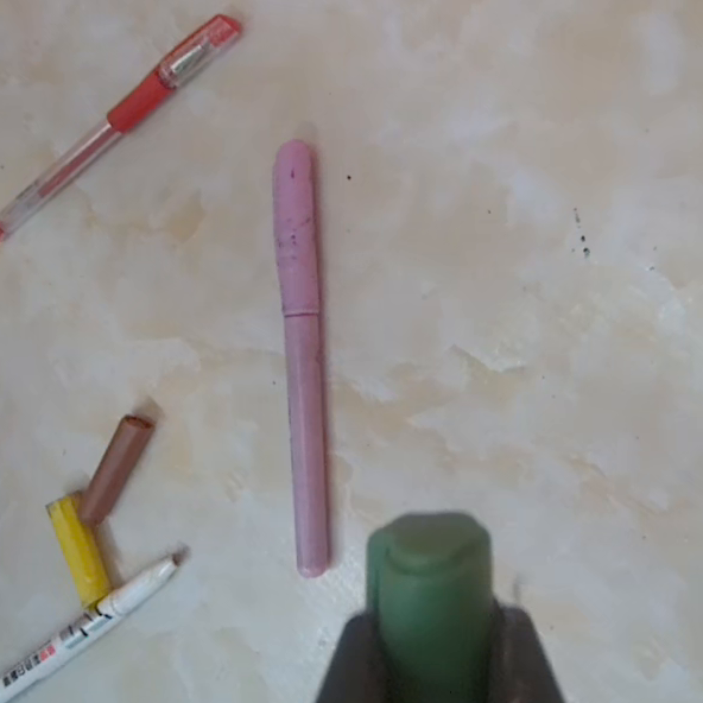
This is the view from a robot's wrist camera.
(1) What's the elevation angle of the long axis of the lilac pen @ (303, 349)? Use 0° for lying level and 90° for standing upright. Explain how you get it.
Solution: Ends: lower (315, 576); upper (291, 140)
Axis, upper to lower (right, down, forward): (0.08, 1.00, 0.01)
Up: (-0.51, 0.00, -0.86)
Result: 2°
